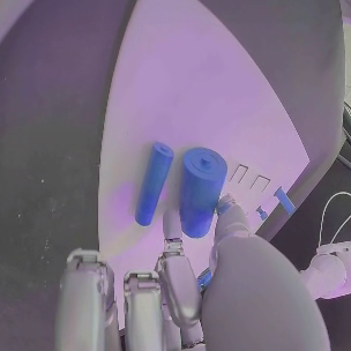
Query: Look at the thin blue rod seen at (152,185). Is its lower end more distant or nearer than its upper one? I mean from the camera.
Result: More distant.
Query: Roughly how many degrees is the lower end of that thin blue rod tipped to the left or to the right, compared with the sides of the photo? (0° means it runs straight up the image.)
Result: 16 degrees left.
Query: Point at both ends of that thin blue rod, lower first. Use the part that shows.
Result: (141,225) and (165,145)
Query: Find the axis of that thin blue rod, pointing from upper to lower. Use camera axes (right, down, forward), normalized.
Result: (-0.38, 0.82, 0.43)
